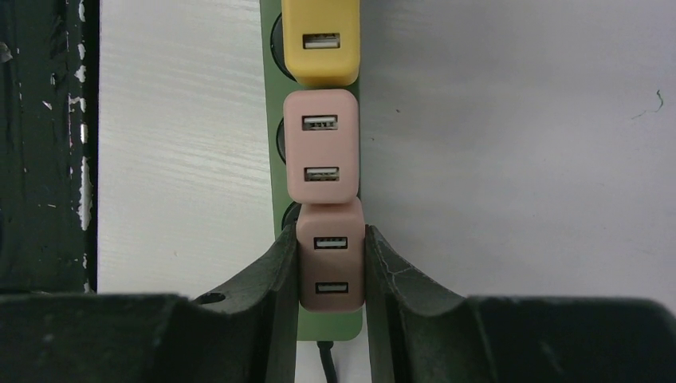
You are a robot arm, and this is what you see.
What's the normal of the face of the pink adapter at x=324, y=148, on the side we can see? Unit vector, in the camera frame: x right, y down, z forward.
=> (0.00, 0.20, -0.98)
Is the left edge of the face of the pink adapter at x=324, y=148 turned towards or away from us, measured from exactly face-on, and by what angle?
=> 2 degrees away
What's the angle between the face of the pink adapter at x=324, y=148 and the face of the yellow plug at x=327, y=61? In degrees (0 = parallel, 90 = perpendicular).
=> 2 degrees
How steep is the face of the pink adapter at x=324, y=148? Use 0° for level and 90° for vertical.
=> 4 degrees
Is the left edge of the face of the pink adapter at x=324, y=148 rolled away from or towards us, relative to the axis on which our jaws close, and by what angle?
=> 0 degrees
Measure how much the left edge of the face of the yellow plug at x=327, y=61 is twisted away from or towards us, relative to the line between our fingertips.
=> 1 degree towards
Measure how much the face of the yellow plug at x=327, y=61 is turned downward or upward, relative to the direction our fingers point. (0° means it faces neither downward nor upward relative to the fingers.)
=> 38 degrees up
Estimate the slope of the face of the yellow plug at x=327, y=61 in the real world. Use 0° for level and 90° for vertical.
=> 4 degrees
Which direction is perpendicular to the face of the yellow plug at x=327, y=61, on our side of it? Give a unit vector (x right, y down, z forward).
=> (0.02, 0.22, -0.97)
